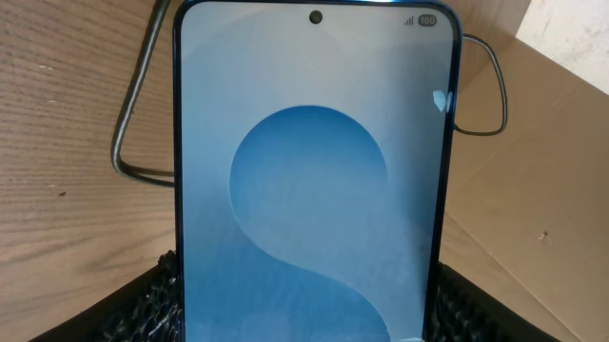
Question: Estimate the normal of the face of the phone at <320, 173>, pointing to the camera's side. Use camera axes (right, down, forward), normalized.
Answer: (-0.04, 0.14, -0.99)

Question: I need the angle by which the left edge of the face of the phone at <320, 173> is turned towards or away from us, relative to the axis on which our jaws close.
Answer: 2 degrees away

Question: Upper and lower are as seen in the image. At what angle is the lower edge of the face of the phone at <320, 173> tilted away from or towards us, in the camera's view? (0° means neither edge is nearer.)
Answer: 8 degrees away

